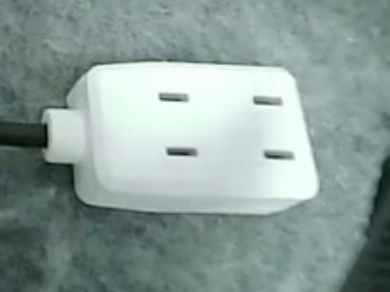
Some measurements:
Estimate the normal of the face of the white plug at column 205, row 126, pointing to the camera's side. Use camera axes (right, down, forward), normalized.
[0.38, -0.27, -0.88]
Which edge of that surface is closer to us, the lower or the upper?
Lower.
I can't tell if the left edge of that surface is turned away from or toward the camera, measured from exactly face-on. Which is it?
Toward.
